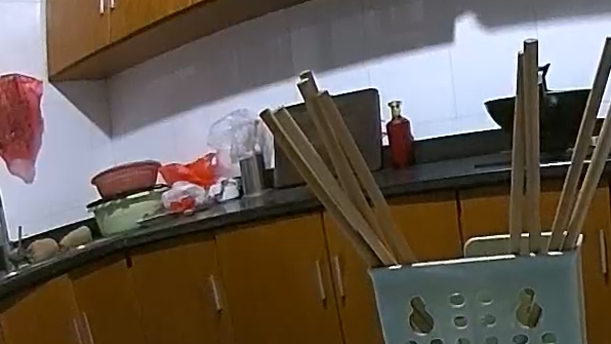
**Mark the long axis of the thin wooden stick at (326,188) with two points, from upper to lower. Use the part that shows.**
(268,108) and (386,269)

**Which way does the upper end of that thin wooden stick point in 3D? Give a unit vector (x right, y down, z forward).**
(-0.58, -0.77, -0.25)

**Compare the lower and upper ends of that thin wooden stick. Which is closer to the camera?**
upper

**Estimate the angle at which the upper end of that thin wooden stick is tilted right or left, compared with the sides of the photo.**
36° left

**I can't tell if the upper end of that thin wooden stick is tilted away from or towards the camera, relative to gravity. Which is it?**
towards

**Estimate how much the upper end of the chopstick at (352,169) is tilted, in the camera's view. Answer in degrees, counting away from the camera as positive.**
-16

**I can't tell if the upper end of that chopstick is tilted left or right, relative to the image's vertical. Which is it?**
left

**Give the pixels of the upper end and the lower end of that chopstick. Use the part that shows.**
(301,73) and (406,265)

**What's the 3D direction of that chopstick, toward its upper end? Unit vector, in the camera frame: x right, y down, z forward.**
(-0.50, -0.83, -0.24)

